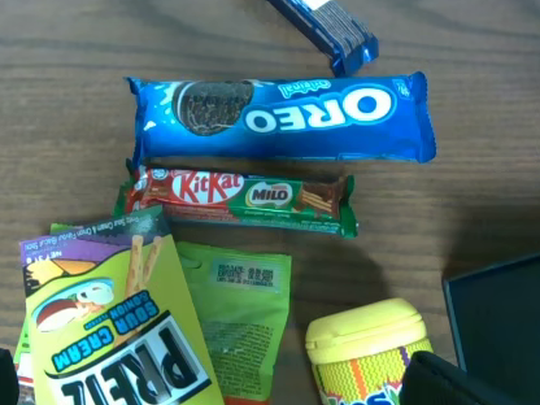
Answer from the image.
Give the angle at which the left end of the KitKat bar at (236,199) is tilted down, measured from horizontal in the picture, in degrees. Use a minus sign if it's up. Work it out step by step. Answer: Ends: left (117,184); right (358,215)
Result: -7
